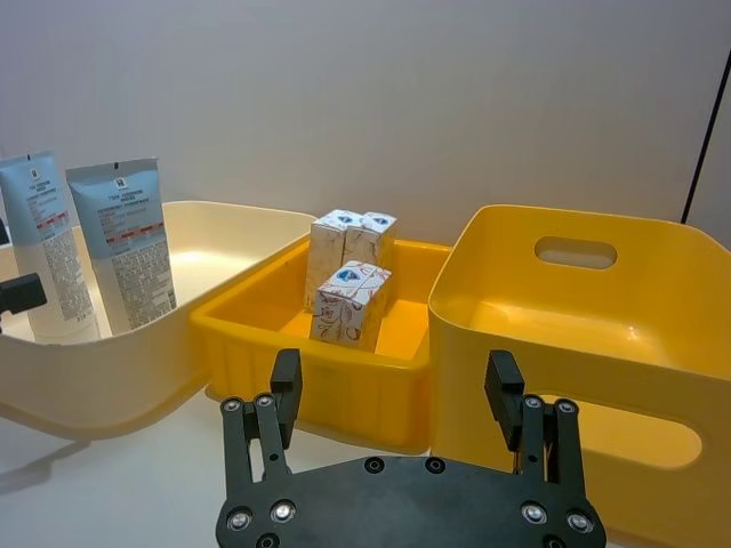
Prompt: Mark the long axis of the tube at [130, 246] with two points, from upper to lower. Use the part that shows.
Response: [116, 159] and [144, 328]

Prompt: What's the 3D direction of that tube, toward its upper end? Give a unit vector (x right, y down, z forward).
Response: x=-0.06, y=-0.98, z=-0.20

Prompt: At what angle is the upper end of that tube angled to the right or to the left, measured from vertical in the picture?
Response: to the left by 9°

